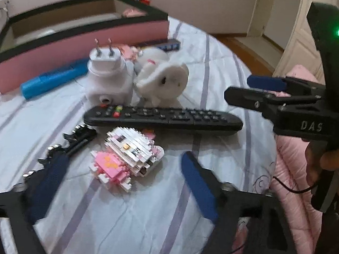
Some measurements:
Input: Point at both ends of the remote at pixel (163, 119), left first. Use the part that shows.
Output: (83, 113) and (242, 123)
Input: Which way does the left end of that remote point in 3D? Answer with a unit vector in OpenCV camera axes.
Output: (-0.98, -0.06, -0.21)
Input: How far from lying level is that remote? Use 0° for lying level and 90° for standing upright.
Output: 0°
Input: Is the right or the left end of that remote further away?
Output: right
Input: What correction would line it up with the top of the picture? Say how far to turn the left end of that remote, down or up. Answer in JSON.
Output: {"turn": "down", "degrees": 3}
